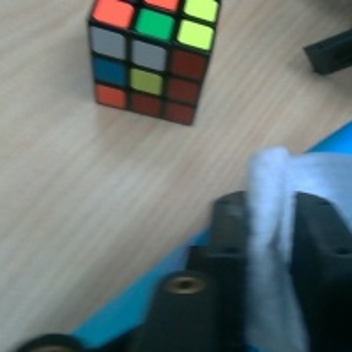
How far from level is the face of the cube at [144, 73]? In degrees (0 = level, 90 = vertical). 88°
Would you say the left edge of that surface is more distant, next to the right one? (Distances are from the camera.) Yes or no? yes
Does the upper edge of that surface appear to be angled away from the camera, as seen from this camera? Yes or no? no
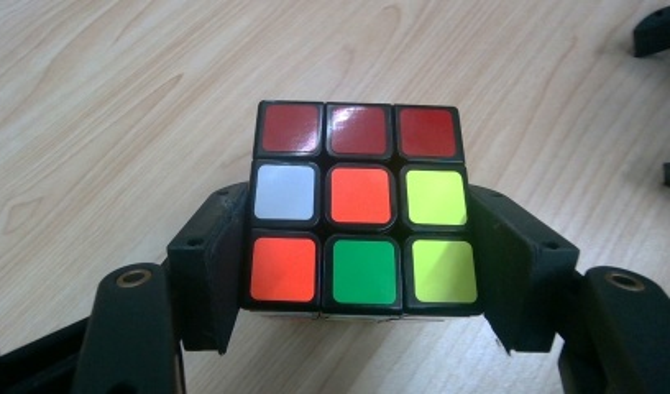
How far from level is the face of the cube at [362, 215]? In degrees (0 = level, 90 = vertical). 0°
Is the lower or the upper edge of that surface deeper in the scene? upper
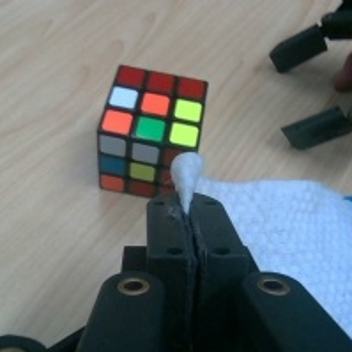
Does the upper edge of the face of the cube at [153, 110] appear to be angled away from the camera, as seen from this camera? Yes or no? yes
